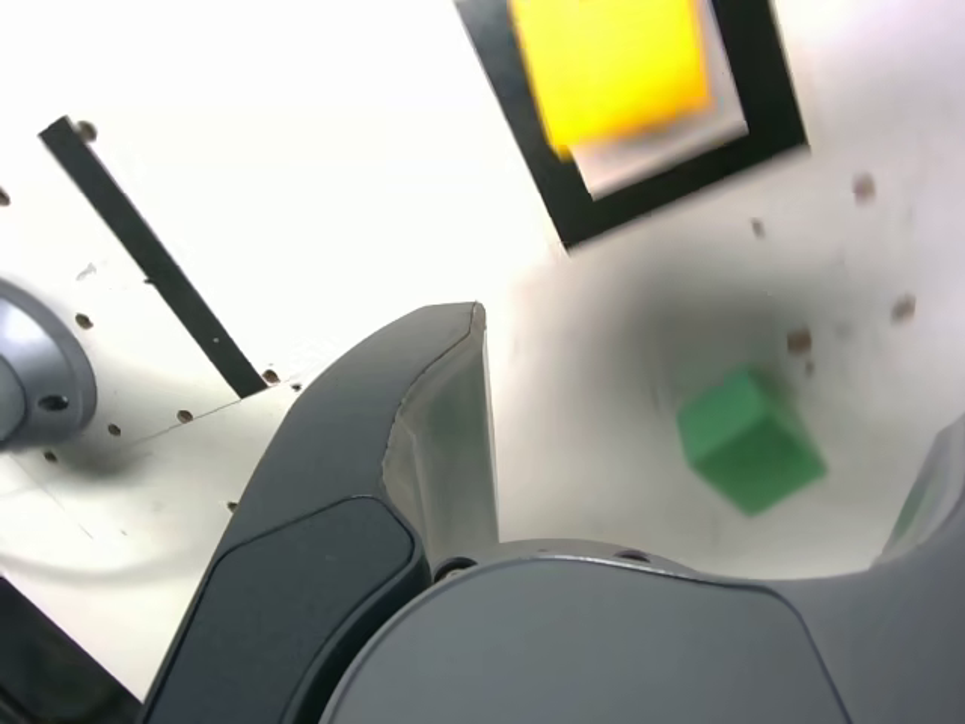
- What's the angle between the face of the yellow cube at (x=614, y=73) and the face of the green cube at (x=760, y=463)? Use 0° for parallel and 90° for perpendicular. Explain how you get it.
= Normal (right, down, forward): (-0.14, 0.47, -0.87)
Other normal: (-0.13, 0.45, -0.88)
Result: 1 deg
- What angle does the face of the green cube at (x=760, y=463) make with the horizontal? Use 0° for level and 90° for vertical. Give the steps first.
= Normal (right, down, forward): (-0.13, 0.45, -0.88)
Up: (-0.15, 0.47, -0.87)
Result: 2 deg
